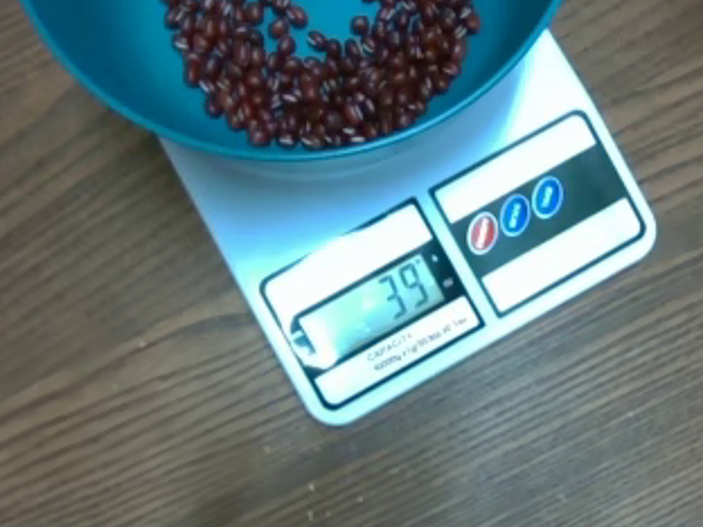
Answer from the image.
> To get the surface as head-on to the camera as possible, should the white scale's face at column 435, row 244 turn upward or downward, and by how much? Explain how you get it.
Normal (right, down, forward): (-0.01, -0.09, -1.00)
Result: turn it down by 7 deg
